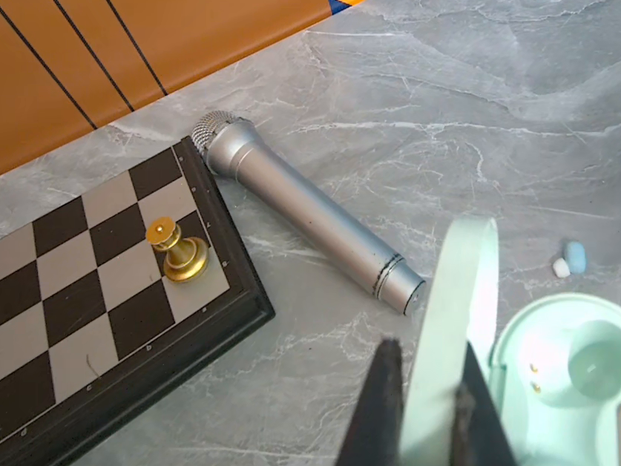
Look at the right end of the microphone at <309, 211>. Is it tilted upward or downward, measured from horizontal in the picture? down
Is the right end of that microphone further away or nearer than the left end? nearer
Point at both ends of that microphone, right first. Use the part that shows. <417, 299> and <199, 121>
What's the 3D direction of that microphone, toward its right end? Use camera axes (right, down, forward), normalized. [0.70, 0.55, -0.46]
